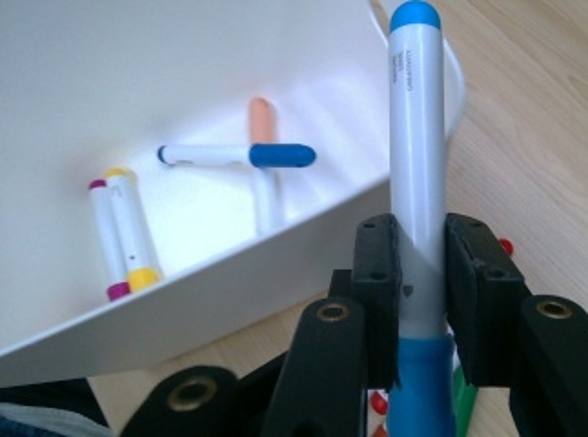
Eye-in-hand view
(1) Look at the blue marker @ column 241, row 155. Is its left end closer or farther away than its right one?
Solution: Farther away
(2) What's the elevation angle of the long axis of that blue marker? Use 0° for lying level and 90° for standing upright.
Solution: 16°
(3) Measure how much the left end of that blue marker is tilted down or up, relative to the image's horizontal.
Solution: 0°
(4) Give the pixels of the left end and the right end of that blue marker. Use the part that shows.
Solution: column 157, row 155 and column 315, row 155
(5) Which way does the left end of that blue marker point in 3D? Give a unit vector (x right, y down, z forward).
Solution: x=-0.82, y=-0.06, z=0.56
